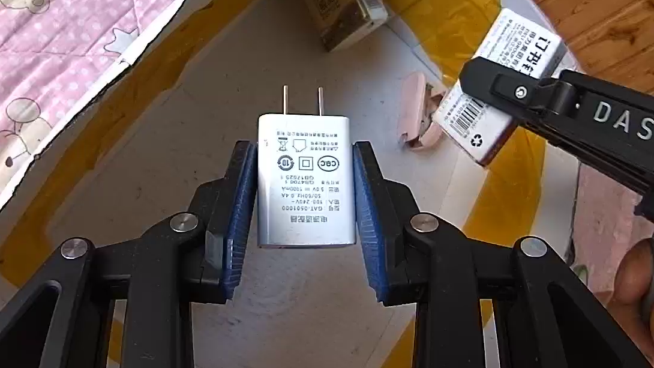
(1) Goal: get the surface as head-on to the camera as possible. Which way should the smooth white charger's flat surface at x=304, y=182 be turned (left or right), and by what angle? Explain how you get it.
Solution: Normal (right, down, forward): x=0.11, y=-0.12, z=-0.99
Result: turn it 3° left
